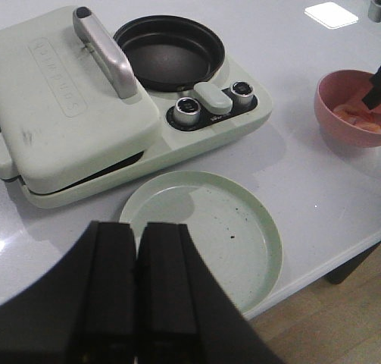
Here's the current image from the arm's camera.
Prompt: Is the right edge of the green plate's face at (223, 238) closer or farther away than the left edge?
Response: Farther away

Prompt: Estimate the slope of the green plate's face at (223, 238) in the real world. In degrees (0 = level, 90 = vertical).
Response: 1 degree

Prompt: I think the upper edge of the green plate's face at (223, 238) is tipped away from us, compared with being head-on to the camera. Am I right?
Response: Yes

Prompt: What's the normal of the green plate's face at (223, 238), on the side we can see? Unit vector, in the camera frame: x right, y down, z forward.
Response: [0.15, -0.58, -0.80]

